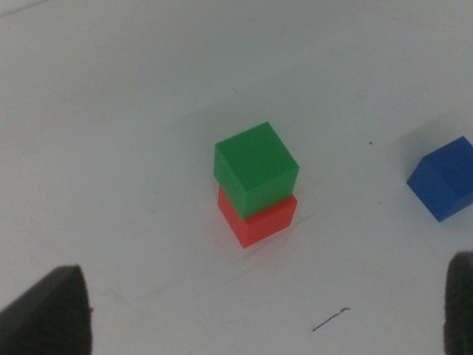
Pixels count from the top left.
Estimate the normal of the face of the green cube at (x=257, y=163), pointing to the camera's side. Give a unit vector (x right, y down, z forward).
x=0.04, y=-0.41, z=-0.91
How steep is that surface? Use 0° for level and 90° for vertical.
6°
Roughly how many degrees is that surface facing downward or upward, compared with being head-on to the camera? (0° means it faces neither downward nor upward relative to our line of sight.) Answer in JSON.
{"direction": "up", "degrees": 26}
